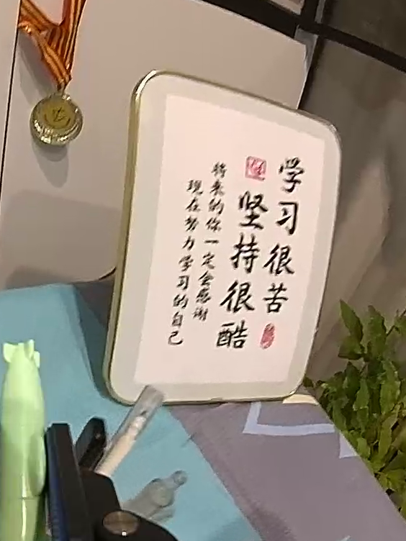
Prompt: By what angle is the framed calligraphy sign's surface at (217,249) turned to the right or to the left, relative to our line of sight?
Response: 31° right

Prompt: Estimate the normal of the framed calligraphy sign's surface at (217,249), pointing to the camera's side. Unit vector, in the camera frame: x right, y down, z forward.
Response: [0.48, 0.18, -0.86]

